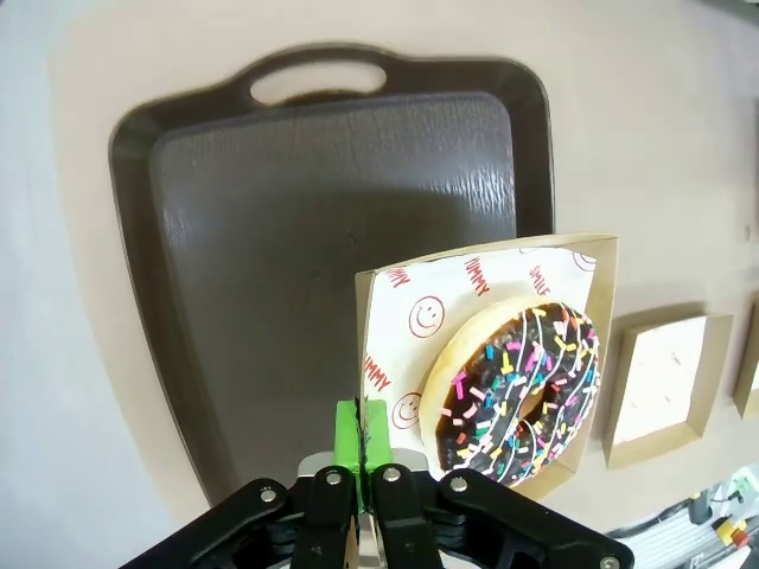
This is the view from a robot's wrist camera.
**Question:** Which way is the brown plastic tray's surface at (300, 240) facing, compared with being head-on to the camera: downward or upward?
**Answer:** Down

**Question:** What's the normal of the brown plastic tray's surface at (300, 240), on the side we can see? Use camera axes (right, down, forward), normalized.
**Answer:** x=0.06, y=0.28, z=-0.96

